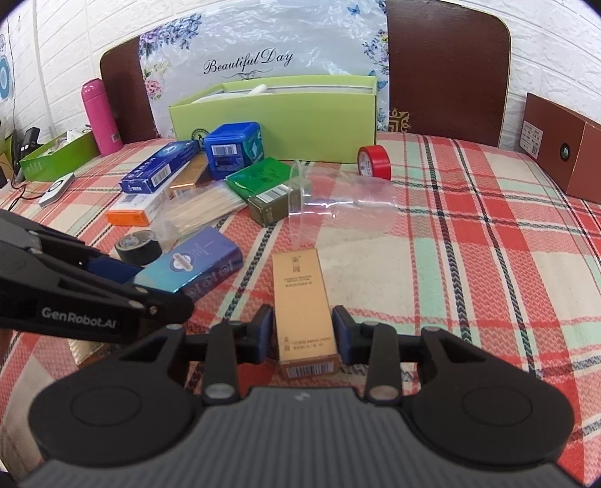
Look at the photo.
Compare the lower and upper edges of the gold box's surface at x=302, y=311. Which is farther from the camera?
Upper

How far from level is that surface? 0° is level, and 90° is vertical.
2 degrees

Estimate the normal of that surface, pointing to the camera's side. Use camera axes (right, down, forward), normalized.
[-0.05, -0.76, -0.65]

